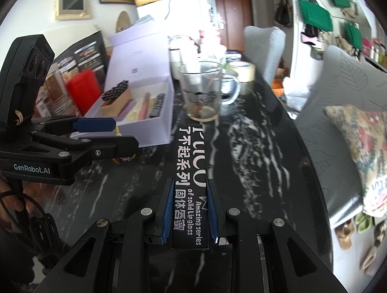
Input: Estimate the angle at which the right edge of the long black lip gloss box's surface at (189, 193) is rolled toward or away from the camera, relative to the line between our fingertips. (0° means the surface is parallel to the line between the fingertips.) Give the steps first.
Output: Normal (right, down, forward): (0.00, -0.60, -0.80)
Line between the fingertips: (1.00, 0.00, 0.03)
Result: toward by 1°
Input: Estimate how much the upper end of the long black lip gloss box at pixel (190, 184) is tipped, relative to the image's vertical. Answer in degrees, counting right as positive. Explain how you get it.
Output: Ends: upper (189, 118); lower (191, 249)
Result: -1
